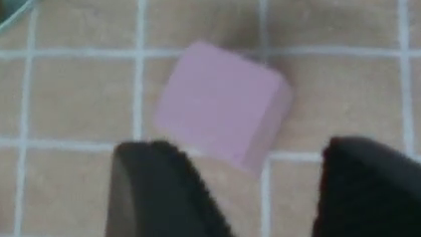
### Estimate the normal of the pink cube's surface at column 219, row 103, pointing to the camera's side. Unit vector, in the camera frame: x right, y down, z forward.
x=-0.21, y=-0.18, z=-0.96

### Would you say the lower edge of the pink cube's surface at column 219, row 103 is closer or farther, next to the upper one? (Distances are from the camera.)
closer

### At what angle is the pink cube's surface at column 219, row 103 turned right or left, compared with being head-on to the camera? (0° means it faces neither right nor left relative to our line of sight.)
left by 12°

